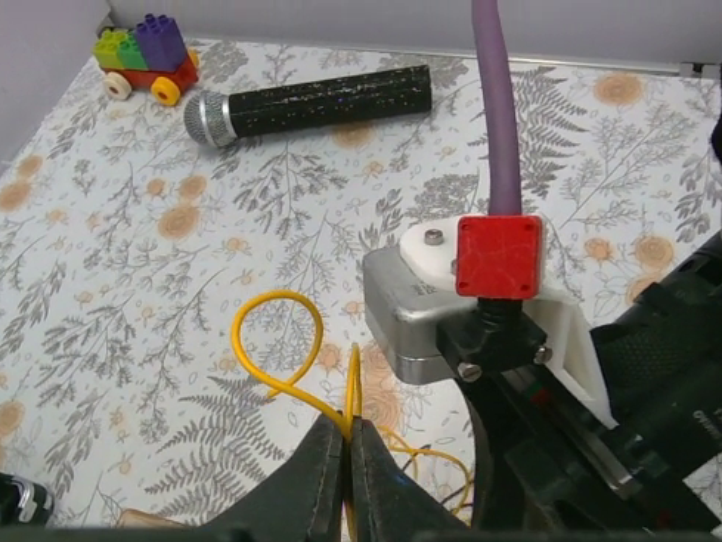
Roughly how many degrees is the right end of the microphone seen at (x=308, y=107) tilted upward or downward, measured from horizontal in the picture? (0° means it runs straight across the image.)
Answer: 9 degrees upward
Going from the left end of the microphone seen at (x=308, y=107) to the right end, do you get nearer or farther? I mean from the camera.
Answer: nearer
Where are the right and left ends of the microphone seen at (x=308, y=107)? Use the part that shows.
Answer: (x=430, y=87) and (x=185, y=127)
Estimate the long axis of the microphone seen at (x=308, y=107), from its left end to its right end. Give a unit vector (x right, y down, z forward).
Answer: (0.99, -0.12, -0.09)
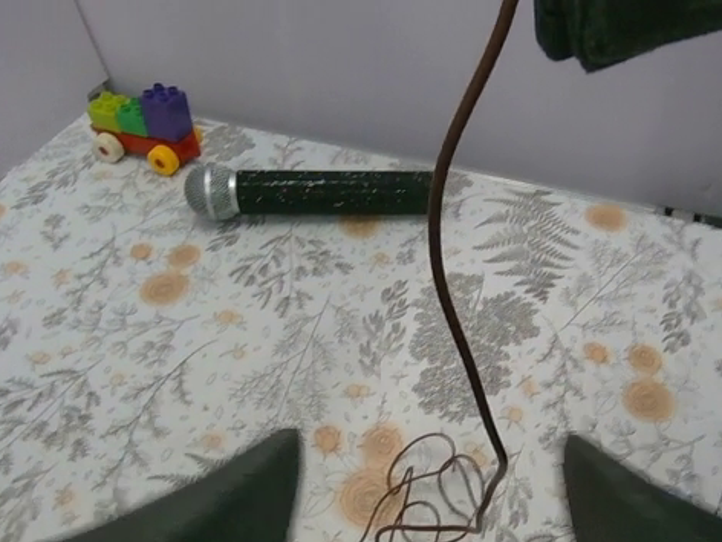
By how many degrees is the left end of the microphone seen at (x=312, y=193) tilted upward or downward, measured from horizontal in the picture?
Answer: 0 degrees
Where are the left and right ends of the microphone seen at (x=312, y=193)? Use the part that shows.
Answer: (x=184, y=194) and (x=432, y=193)
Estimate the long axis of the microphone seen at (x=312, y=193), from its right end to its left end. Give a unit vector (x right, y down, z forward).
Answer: (-1.00, 0.03, -0.01)
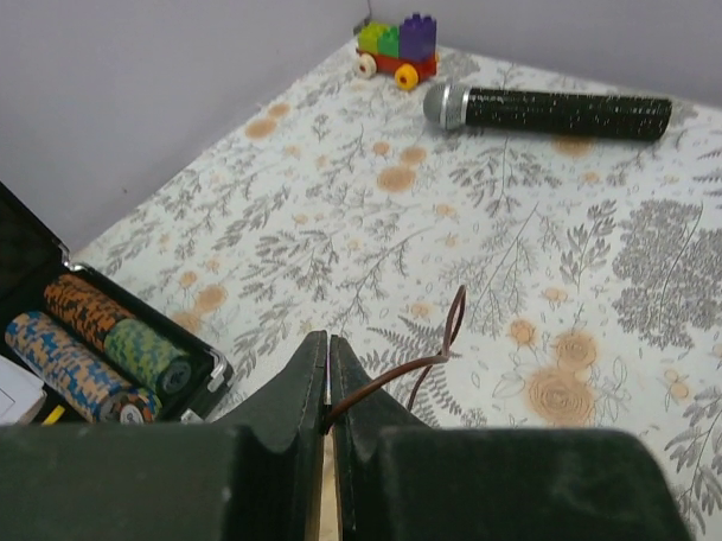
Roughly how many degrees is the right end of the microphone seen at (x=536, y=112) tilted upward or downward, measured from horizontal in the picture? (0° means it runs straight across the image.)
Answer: 4 degrees downward
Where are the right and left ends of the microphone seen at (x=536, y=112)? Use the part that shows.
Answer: (x=668, y=122) and (x=423, y=103)
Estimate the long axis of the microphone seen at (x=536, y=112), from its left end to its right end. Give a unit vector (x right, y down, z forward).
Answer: (0.96, 0.17, -0.22)
